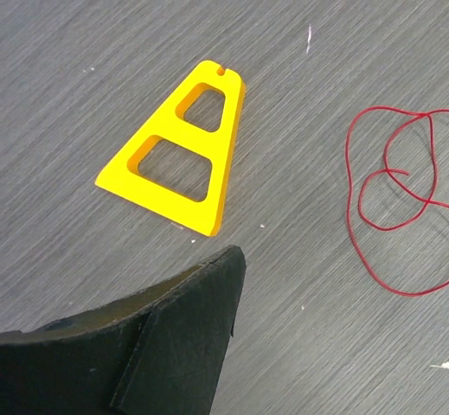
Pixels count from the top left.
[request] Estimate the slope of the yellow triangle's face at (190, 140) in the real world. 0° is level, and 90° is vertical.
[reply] 0°
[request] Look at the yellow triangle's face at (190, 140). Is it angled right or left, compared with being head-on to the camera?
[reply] Left
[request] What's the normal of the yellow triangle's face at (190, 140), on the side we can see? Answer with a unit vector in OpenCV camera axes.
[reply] [-0.30, -0.05, -0.95]
